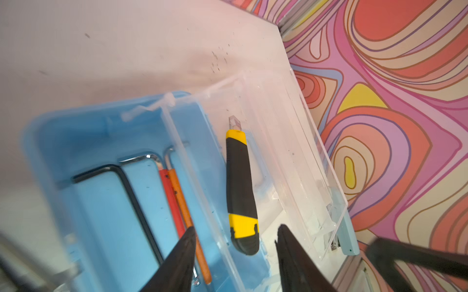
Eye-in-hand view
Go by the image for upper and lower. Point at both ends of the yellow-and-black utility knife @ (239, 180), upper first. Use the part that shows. (232, 115) and (246, 255)
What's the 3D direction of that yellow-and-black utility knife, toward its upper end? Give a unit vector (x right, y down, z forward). [-0.10, -0.95, 0.29]
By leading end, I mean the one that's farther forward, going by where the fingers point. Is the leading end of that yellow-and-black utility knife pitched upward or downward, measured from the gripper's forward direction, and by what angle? 46 degrees up.
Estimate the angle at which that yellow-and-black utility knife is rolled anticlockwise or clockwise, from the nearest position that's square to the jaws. 7 degrees anticlockwise.
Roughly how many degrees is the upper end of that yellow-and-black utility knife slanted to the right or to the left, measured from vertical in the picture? 6 degrees left.
